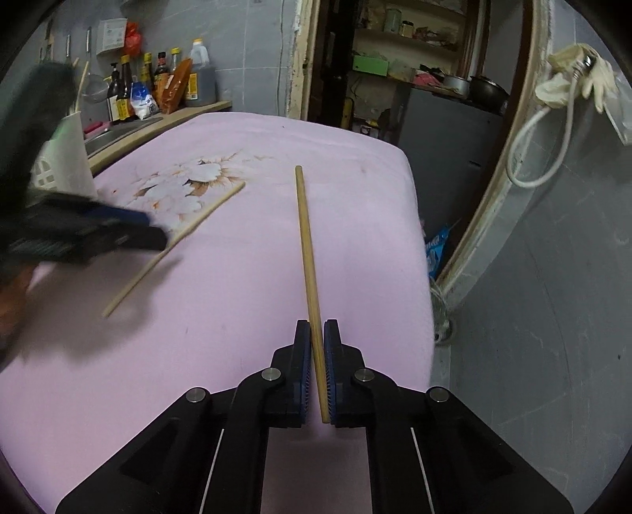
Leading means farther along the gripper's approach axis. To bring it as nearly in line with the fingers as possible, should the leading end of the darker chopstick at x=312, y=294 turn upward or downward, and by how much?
turn it 33 degrees downward
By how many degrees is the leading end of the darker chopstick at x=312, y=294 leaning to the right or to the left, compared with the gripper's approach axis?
6 degrees to the left
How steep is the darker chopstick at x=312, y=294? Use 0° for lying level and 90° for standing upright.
0 degrees
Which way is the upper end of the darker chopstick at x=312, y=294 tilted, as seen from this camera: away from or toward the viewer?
away from the viewer
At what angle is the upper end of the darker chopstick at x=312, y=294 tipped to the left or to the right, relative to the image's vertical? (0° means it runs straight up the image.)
6 degrees to the left
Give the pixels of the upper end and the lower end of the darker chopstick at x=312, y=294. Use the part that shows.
x=298, y=165 and x=326, y=423
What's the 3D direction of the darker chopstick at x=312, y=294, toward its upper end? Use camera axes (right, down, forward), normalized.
[-0.10, -0.72, 0.69]
